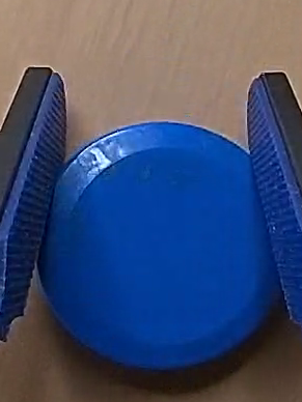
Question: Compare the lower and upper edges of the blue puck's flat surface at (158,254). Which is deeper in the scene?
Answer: Lower

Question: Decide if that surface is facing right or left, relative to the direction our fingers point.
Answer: Right

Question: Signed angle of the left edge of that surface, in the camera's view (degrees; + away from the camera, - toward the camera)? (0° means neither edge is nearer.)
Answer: -8

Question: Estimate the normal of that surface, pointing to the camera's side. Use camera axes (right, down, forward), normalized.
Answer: (0.13, 0.12, -0.98)

